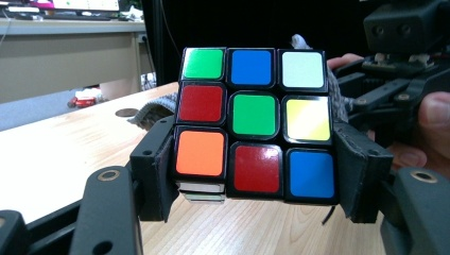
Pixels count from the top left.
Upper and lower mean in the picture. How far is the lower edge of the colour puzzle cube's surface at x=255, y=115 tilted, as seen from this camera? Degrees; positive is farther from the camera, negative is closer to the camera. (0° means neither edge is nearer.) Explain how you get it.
Normal (right, down, forward): [-0.02, -0.30, -0.95]
Result: -20

